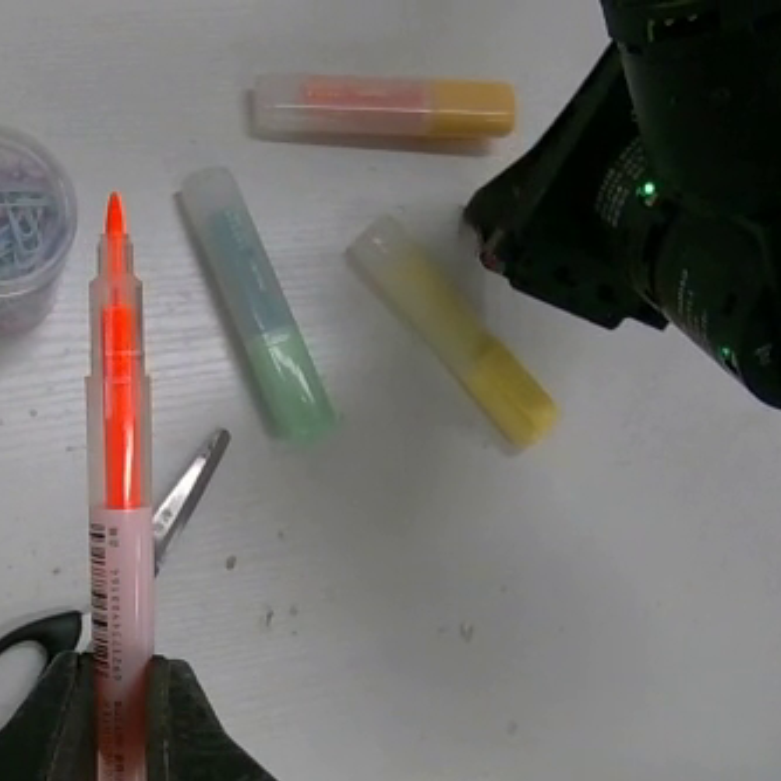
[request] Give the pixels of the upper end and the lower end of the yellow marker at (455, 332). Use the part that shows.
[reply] (366, 229) and (543, 436)
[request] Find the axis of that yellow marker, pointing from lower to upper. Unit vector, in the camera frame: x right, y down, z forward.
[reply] [-0.65, -0.76, -0.03]
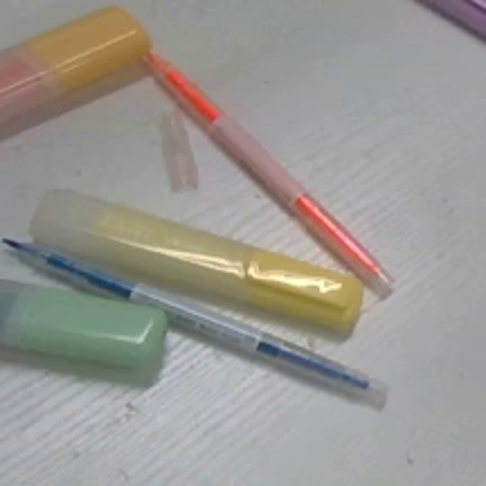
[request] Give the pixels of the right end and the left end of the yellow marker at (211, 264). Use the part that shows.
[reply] (360, 308) and (35, 212)
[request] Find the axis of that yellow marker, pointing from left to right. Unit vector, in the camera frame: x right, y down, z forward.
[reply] [0.94, 0.30, -0.17]
